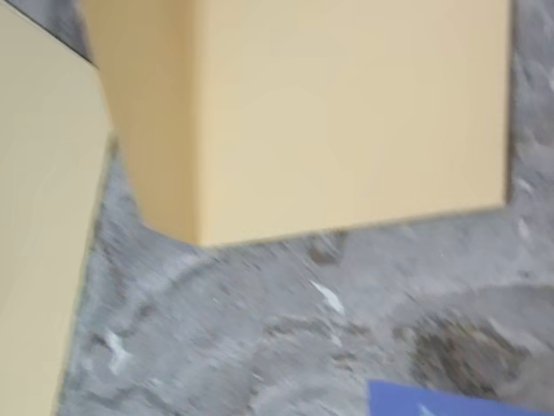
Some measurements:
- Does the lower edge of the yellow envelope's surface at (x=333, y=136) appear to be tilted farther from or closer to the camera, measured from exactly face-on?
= closer
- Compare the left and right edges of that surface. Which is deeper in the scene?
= left
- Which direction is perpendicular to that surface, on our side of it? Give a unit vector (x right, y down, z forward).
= (-0.74, -0.23, -0.63)
